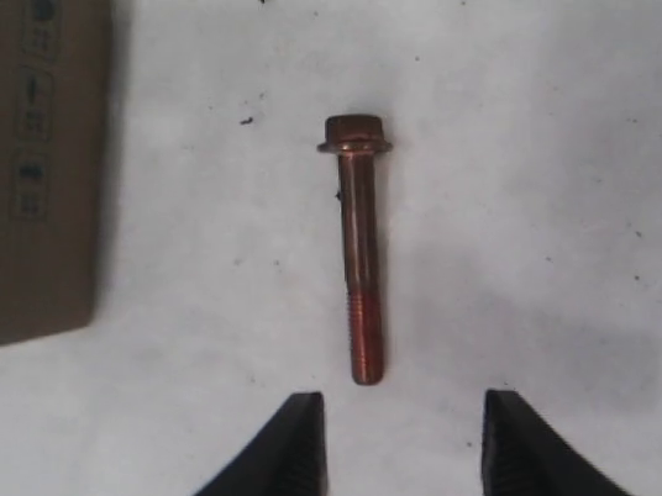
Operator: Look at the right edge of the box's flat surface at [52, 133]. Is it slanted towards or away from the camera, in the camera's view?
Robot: away
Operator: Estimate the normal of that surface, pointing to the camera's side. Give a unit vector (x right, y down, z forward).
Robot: (0.94, 0.04, -0.35)
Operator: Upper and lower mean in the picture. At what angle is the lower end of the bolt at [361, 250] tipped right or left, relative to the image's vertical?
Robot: right by 3 degrees
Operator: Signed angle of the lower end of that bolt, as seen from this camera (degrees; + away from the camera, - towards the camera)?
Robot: 6
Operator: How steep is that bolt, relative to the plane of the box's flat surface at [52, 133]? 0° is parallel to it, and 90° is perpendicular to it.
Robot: 4 degrees
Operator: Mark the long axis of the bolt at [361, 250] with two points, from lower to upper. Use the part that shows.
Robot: [369, 384] and [352, 114]
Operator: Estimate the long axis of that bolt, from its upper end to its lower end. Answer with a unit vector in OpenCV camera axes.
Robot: (0.06, 0.99, 0.09)
